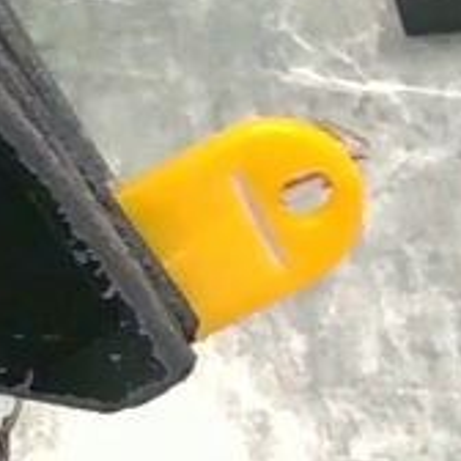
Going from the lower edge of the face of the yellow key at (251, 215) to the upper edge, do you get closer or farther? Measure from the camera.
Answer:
closer
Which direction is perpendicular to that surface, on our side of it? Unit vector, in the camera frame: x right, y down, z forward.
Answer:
[0.19, 0.38, -0.91]
